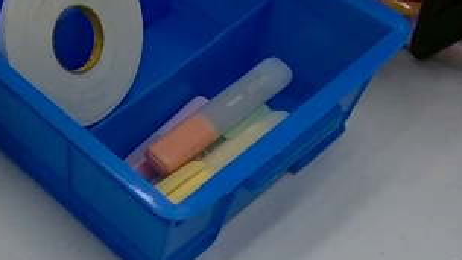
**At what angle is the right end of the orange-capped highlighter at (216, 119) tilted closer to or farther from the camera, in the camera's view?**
40° farther.

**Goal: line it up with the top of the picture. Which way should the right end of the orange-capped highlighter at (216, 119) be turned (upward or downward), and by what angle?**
Turn it 38° down.

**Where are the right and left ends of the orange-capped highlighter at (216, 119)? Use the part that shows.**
(286, 64) and (152, 168)

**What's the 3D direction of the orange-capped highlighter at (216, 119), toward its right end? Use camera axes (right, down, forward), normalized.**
(0.61, -0.47, 0.64)

